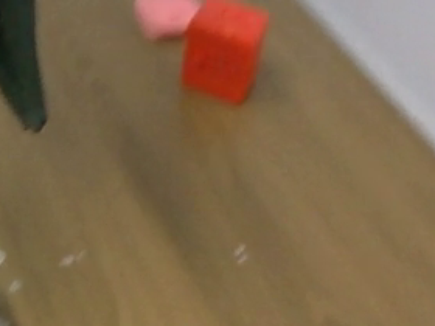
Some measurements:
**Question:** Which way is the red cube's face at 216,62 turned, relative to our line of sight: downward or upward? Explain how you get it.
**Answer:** Normal (right, down, forward): x=-0.30, y=0.55, z=-0.78
Result: Downward

